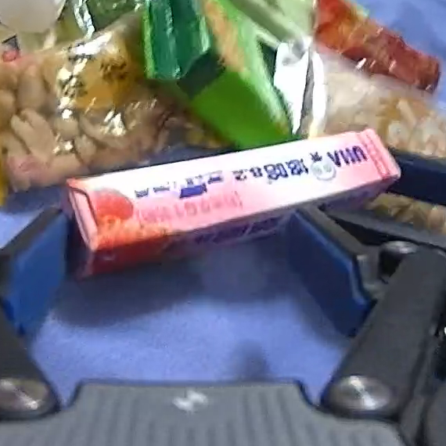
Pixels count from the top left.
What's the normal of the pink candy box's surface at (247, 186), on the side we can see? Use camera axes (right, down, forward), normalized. (0.39, -0.36, -0.85)
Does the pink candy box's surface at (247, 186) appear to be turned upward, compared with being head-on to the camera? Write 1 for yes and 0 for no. 1
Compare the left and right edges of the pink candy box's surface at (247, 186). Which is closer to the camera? the left edge
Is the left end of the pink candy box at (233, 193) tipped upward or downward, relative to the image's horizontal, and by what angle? 14° downward
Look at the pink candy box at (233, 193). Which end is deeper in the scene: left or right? the right end
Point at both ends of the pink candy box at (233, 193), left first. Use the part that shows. (70, 230) and (394, 149)
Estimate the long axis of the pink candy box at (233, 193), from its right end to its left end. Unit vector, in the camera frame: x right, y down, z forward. (-0.85, 0.23, -0.48)
